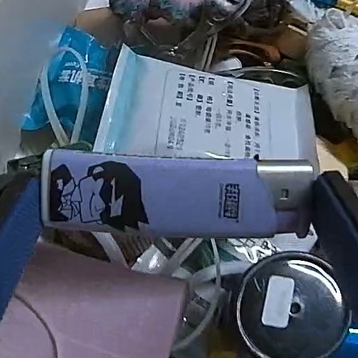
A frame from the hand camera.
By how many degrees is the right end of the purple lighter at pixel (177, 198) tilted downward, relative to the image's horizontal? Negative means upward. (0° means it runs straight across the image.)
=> 3
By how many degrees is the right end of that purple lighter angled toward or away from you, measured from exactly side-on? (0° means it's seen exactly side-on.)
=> Away by 1 deg
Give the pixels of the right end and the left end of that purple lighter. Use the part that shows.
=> (316, 201) and (39, 186)
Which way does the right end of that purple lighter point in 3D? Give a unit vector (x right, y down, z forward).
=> x=1.00, y=0.06, z=0.01
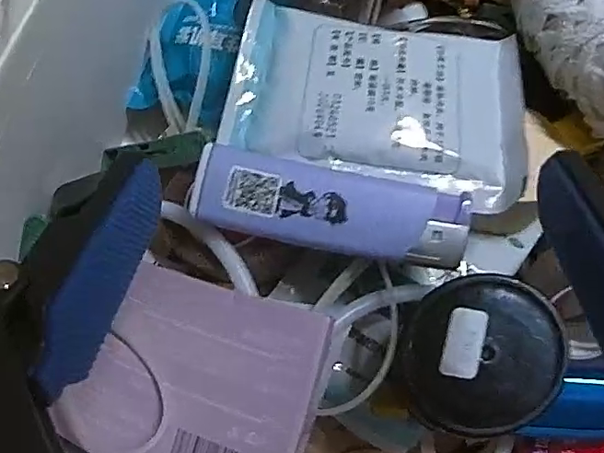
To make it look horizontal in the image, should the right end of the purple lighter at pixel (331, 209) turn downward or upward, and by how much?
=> Turn it up by 11 deg
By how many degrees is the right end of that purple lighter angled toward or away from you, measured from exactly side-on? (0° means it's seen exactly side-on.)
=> Away by 3 deg
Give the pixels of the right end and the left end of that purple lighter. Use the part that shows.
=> (469, 231) and (194, 179)
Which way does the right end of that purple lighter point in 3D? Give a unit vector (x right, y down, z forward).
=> x=0.98, y=0.20, z=0.01
